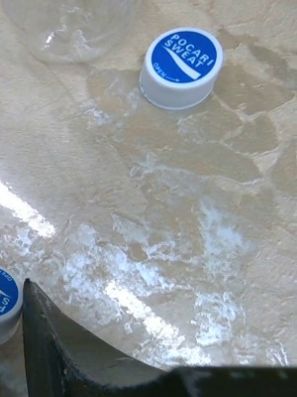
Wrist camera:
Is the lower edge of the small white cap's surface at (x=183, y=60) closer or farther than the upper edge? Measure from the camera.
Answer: Closer
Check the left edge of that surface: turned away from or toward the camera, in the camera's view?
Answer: Toward
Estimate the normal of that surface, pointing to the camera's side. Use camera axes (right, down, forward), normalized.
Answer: x=0.12, y=-0.31, z=-0.94
